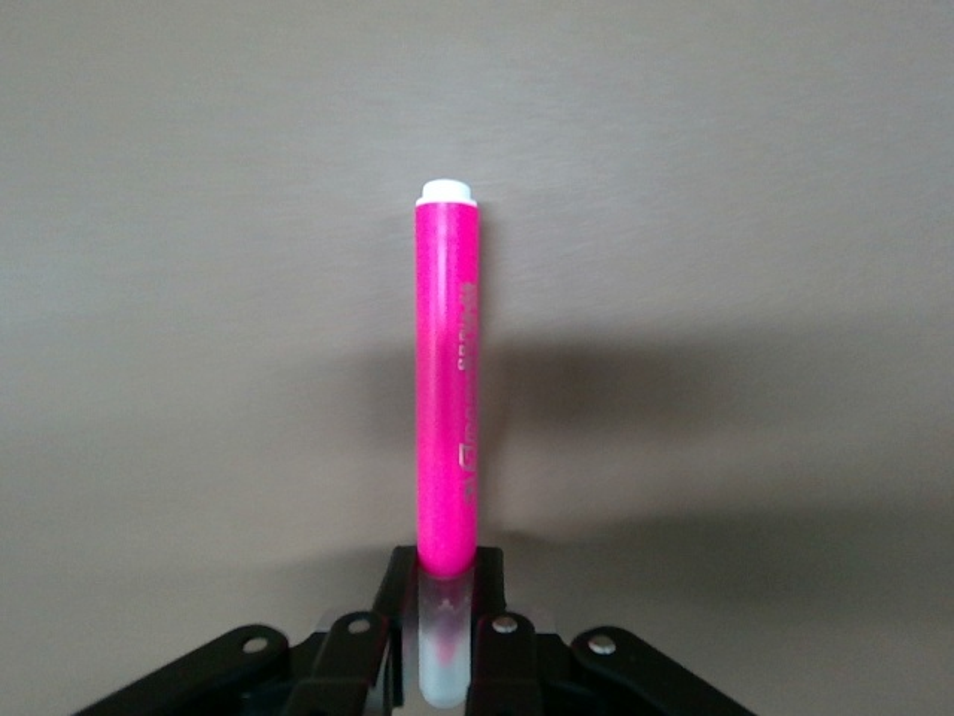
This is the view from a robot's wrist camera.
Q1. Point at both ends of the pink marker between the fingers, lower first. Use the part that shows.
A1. x=447, y=576 and x=447, y=179

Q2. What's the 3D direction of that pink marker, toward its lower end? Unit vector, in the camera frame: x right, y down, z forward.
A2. x=-0.01, y=0.99, z=0.14

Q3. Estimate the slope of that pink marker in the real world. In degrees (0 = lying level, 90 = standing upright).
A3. 1°

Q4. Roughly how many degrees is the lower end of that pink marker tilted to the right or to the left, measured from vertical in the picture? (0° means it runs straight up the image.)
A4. 0°

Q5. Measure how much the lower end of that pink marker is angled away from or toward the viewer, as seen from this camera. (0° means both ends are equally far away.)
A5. 11° away from the viewer

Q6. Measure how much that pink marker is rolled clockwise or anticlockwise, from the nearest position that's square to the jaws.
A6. 2° clockwise

